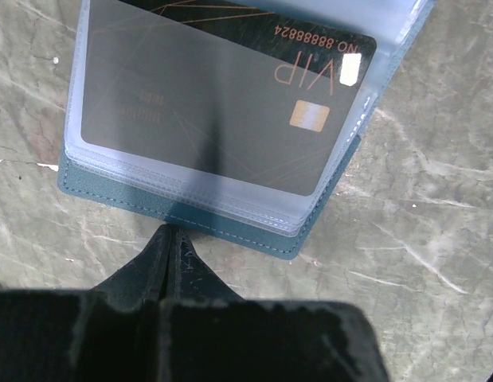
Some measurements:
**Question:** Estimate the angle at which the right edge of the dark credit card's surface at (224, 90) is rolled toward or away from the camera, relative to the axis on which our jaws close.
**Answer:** toward by 7 degrees

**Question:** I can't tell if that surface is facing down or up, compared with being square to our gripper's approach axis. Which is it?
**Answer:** up

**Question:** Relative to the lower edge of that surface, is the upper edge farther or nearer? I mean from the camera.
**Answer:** nearer

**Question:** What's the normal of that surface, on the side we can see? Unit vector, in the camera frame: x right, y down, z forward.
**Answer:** (0.01, 0.48, -0.88)

